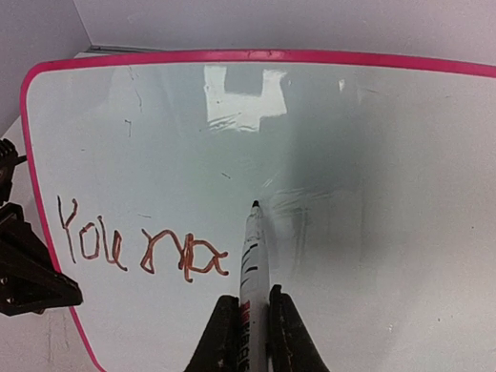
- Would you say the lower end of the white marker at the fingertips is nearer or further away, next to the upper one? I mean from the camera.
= Nearer
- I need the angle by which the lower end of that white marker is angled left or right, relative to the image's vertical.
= 0°
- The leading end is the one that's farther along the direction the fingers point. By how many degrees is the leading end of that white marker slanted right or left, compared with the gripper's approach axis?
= Right by 1°
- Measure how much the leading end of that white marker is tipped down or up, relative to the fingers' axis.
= Down by 17°
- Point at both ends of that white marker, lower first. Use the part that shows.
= column 253, row 371 and column 255, row 200
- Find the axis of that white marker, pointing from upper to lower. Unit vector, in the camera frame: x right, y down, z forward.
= x=-0.02, y=0.29, z=-0.96
